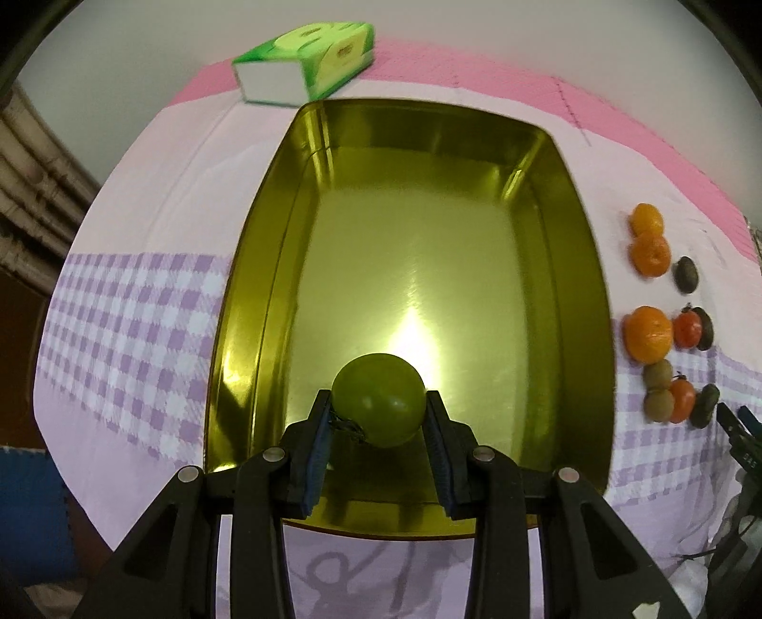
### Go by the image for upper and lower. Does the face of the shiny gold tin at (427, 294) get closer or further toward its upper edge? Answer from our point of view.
Further

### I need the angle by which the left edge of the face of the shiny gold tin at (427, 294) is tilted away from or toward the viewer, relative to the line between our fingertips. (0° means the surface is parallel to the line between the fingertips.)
0 degrees

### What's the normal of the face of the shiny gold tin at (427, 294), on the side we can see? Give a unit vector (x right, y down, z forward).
[0.01, -0.33, -0.94]

